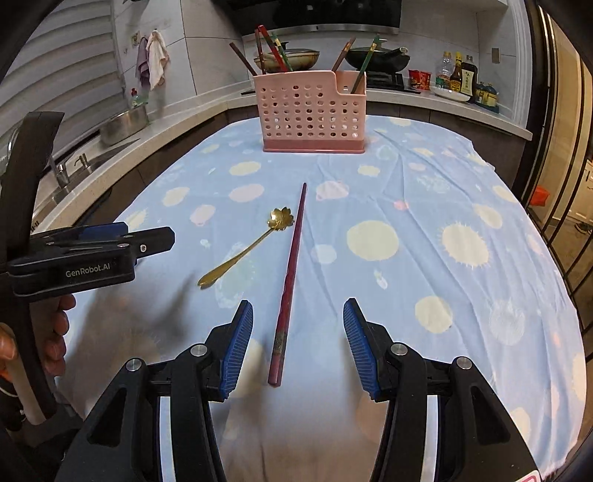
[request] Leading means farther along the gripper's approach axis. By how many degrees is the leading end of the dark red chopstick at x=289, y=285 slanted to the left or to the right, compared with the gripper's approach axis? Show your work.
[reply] Ends: upper x=305, y=183; lower x=273, y=386
Axis, lower to upper (right, down, forward): x=0.11, y=-0.68, z=0.72
Fingers: x=0.00, y=-0.22, z=0.98
Result: 7° right
